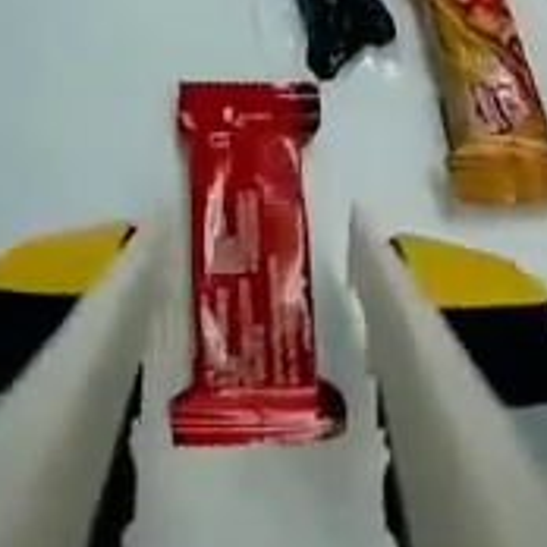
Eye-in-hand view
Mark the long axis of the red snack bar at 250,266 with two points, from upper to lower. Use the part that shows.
238,82 and 262,447

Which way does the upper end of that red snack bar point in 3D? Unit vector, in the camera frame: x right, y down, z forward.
[-0.08, -0.95, 0.30]

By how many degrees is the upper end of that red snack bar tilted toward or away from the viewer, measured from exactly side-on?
Away from the viewer by 19°

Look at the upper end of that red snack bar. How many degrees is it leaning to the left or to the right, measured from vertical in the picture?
To the left by 4°

